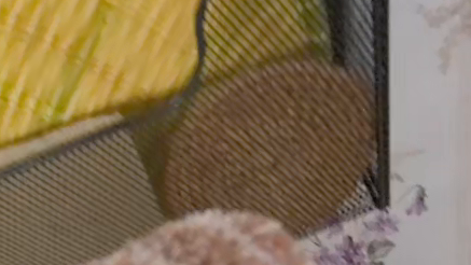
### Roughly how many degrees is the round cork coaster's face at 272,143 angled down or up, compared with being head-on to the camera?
Down by 39°.

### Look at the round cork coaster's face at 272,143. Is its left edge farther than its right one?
Nope.

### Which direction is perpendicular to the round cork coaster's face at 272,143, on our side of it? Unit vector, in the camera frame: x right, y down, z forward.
[0.26, 0.58, -0.77]

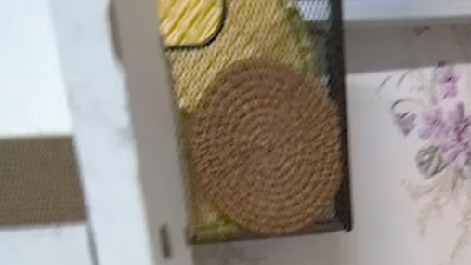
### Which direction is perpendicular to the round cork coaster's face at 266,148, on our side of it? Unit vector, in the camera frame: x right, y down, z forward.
[-0.03, -0.05, -1.00]

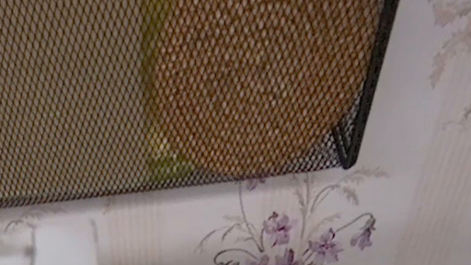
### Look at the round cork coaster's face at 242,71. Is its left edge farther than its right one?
Nope.

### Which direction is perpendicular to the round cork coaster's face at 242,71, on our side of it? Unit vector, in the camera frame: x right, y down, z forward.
[0.16, 0.52, -0.84]

